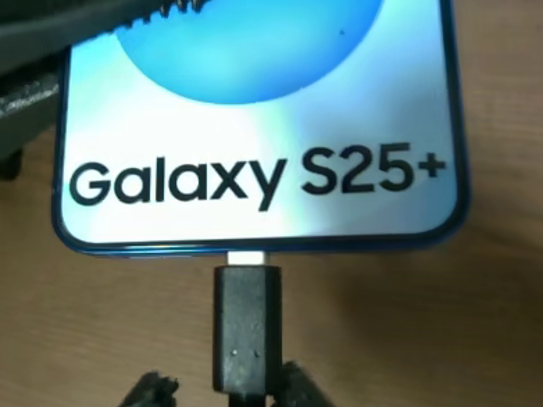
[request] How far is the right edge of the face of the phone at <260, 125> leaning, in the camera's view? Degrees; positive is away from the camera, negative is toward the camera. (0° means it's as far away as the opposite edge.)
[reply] -5
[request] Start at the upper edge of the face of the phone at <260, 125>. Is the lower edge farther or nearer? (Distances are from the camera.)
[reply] Nearer
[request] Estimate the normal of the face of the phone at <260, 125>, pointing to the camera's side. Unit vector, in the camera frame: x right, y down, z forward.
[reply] [-0.05, -0.26, -0.96]
